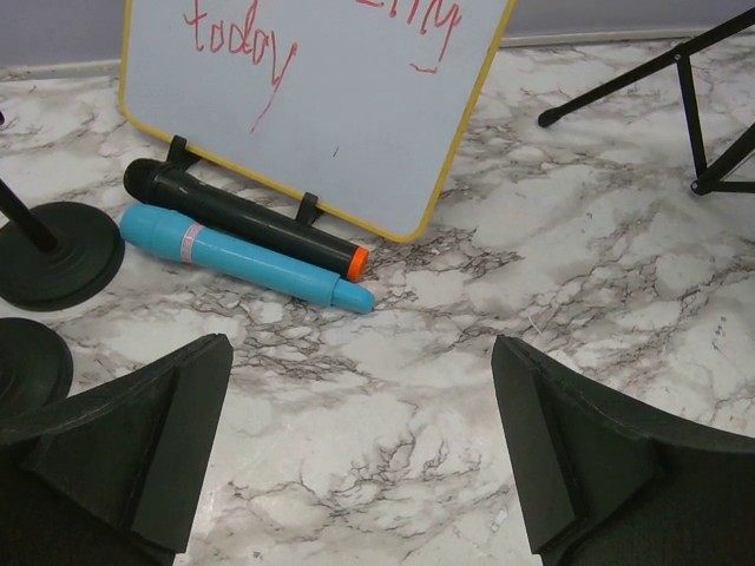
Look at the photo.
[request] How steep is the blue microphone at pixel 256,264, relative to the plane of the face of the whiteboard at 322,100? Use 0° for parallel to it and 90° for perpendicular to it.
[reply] 11°.
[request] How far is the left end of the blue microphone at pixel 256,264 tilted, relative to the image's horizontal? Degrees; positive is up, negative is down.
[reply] 19
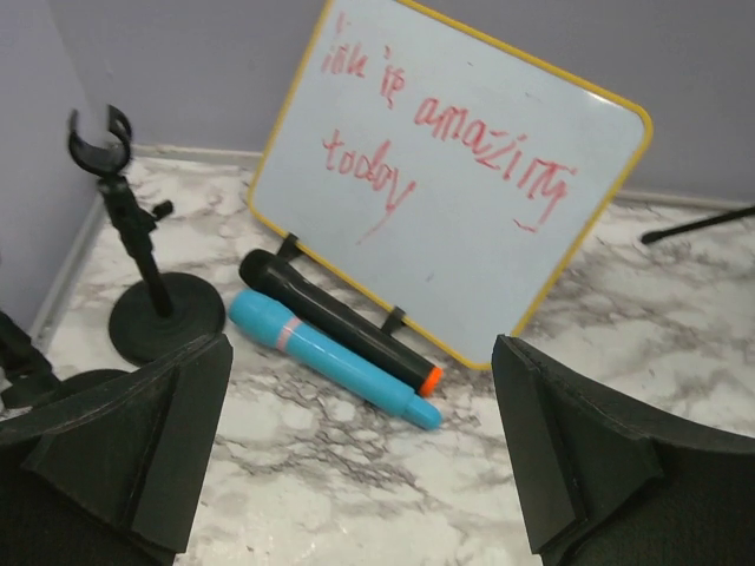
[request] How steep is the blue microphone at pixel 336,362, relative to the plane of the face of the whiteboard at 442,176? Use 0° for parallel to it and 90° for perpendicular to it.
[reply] 11°.
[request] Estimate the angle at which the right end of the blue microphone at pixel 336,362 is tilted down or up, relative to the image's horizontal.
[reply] Down by 30°.
